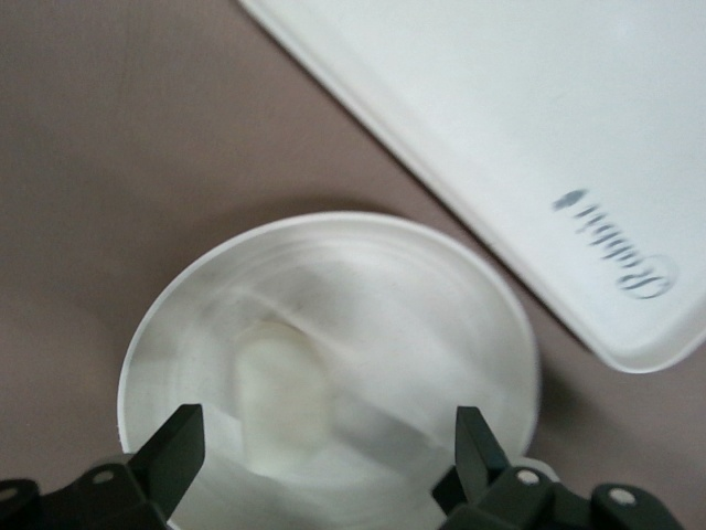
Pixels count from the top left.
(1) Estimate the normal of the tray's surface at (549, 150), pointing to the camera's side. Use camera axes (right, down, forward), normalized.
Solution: (0.11, 0.27, -0.96)
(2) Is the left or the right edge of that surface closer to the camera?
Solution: The left edge
